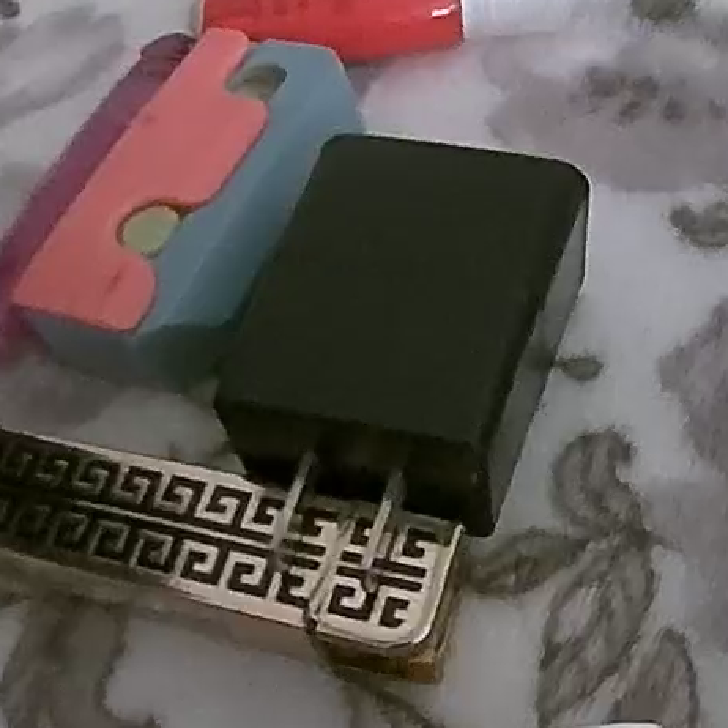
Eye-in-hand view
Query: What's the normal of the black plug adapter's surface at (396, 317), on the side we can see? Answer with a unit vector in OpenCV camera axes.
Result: x=-0.15, y=-0.52, z=-0.84
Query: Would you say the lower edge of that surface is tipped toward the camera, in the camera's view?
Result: Yes.
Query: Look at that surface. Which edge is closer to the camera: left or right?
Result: The right edge.
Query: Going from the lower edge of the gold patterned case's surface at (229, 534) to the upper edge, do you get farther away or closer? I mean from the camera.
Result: Farther away.
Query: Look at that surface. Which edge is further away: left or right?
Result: The left edge.
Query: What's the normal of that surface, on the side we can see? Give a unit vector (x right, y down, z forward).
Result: x=-0.17, y=-0.53, z=-0.83
